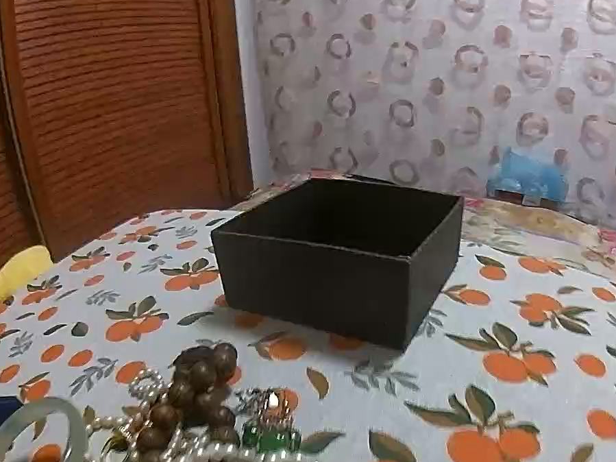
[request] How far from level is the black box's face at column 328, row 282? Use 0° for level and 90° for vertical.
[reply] 88°
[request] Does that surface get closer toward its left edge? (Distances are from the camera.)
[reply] no
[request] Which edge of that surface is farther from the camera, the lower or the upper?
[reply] lower
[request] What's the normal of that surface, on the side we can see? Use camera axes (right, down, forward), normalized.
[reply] x=-0.50, y=0.38, z=-0.78
